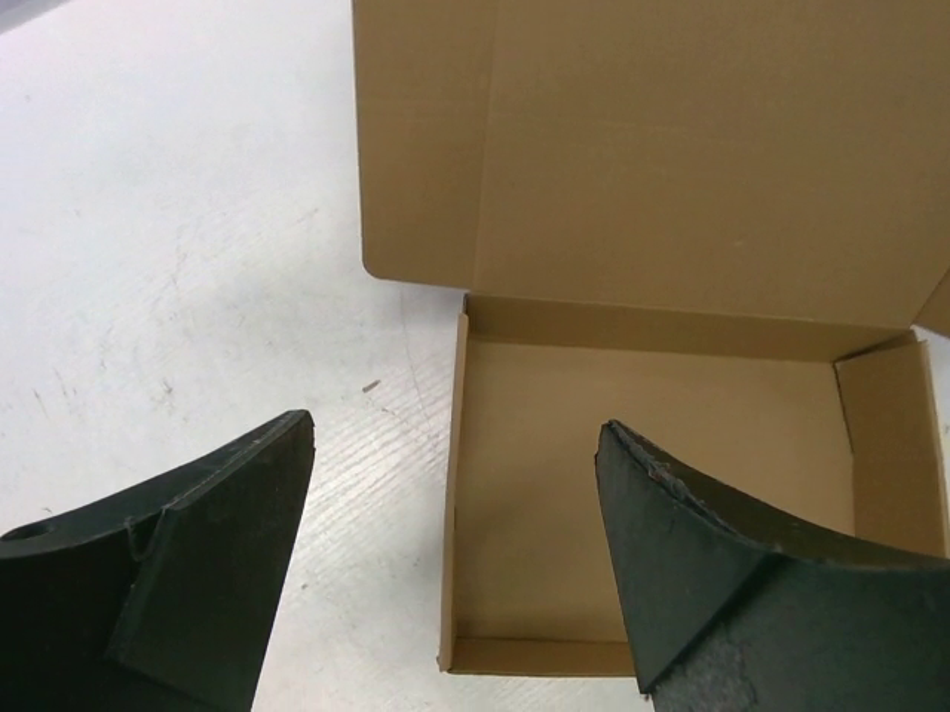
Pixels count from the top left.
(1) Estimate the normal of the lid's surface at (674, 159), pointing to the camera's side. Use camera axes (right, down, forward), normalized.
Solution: [-0.01, 0.62, -0.79]
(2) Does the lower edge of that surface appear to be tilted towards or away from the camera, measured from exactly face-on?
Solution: Away.
